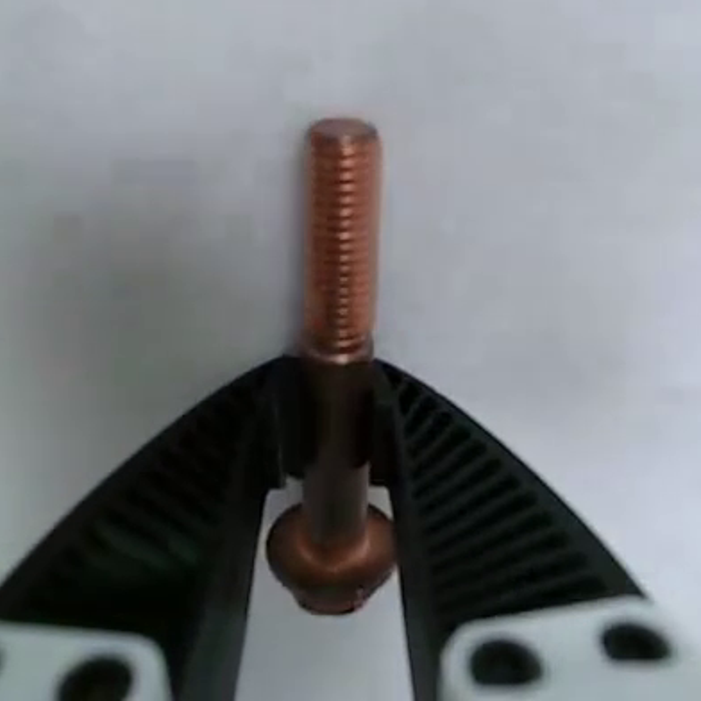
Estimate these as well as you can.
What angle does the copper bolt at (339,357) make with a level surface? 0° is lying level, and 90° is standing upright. 7°.
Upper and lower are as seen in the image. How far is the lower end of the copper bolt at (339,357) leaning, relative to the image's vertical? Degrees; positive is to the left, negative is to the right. 2
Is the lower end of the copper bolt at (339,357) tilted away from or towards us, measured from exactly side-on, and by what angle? Away by 32°.
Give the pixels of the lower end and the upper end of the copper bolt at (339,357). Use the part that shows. (330,612) and (347,119)
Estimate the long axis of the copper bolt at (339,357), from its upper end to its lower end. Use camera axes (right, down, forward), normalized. [-0.03, 0.88, 0.48]
